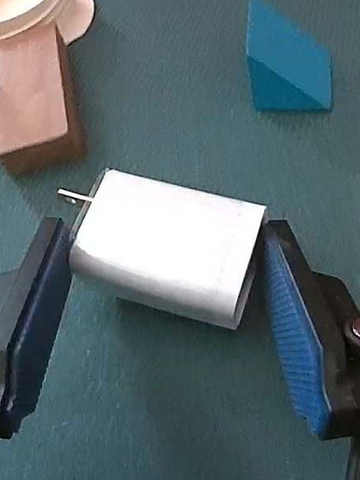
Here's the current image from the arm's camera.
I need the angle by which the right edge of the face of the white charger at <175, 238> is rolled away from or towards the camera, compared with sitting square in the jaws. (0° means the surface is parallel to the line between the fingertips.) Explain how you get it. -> Normal (right, down, forward): x=-0.10, y=-0.40, z=-0.91
Line between the fingertips: x=1.00, y=0.00, z=0.04
Result: 8° towards the camera
